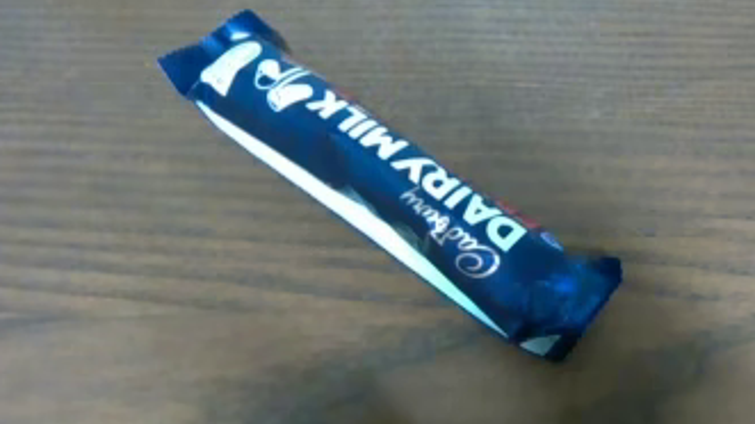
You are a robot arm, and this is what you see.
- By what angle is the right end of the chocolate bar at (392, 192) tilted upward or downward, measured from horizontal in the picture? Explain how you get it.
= Ends: right (582, 333); left (180, 33)
Result: 37° down
